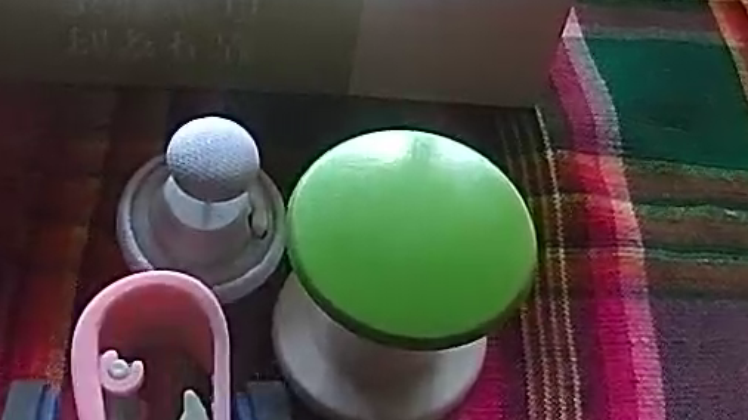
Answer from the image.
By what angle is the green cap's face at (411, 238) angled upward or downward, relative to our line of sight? Up by 34°
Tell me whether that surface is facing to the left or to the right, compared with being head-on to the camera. Right
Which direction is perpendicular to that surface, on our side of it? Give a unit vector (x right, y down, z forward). (0.14, -0.58, -0.80)
